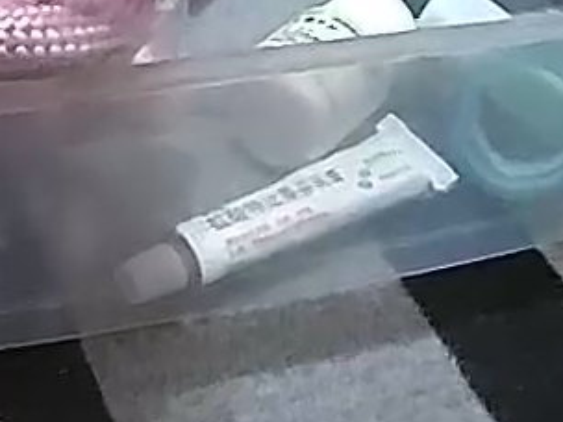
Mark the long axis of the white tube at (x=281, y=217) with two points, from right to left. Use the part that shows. (x=440, y=141) and (x=120, y=289)
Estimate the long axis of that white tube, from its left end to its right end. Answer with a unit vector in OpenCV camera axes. x=0.91, y=-0.42, z=-0.02
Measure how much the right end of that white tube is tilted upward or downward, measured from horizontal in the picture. 25 degrees upward.
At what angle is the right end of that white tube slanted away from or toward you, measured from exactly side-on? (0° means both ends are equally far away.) 1 degree toward me.
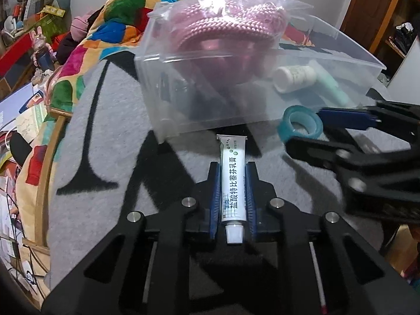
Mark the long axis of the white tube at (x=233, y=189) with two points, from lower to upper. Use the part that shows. (x=233, y=243) and (x=232, y=134)
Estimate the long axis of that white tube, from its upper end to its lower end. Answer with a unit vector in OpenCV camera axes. x=-0.06, y=0.88, z=-0.47
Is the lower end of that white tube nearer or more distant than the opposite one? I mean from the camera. Nearer.
